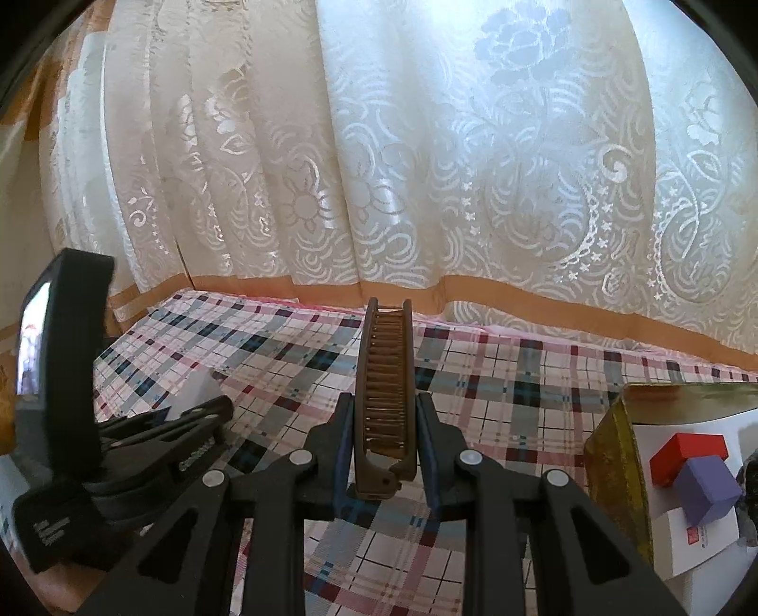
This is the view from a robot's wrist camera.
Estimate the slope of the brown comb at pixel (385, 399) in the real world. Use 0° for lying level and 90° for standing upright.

14 degrees

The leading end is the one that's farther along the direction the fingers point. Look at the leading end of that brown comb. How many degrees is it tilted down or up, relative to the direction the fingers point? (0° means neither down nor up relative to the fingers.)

up by 34 degrees

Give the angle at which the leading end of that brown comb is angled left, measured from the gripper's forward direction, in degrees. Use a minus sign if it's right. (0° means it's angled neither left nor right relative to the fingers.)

-1

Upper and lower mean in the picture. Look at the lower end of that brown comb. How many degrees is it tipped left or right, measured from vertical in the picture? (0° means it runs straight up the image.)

left by 1 degree

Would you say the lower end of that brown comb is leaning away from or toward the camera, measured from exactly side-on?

toward the camera

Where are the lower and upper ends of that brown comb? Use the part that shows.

(383, 500) and (386, 298)

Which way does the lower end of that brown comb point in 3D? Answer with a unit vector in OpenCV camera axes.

(-0.02, 0.71, -0.70)

